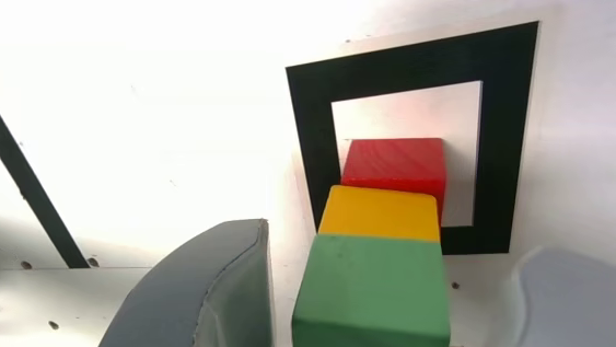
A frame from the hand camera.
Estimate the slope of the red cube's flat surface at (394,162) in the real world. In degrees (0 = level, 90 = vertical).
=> 88 degrees
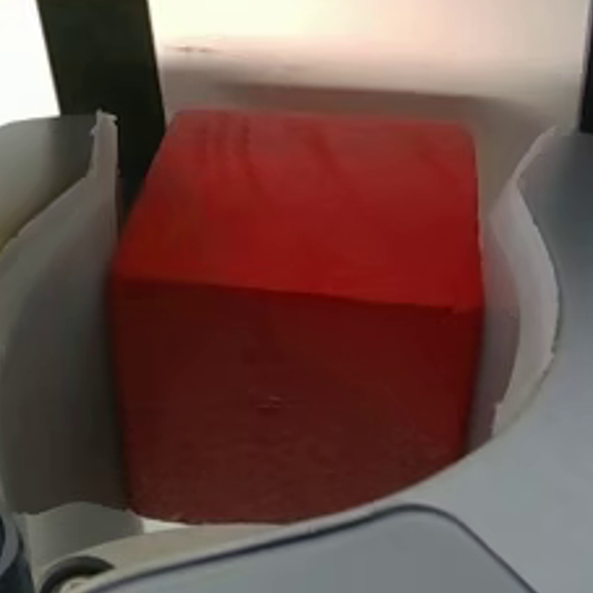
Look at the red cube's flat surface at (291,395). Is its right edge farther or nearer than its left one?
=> nearer
